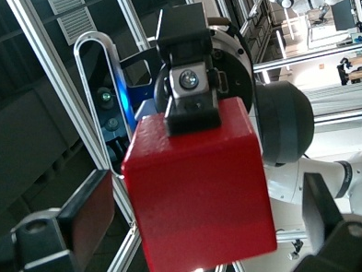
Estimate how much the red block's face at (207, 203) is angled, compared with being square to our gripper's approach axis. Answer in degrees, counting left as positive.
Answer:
-2
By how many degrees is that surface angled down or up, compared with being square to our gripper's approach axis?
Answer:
Down by 5 deg.
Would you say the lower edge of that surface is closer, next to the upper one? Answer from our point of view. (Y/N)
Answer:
N
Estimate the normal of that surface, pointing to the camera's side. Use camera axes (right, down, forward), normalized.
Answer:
[-0.09, 0.42, -0.90]
